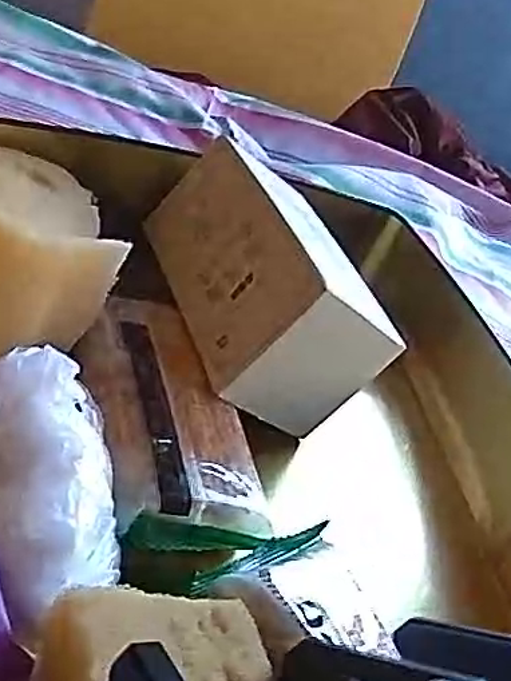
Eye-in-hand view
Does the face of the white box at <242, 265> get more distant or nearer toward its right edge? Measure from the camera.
Nearer.
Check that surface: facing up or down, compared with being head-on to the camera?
Up.
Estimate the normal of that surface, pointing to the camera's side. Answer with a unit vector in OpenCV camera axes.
(-0.63, -0.37, -0.68)
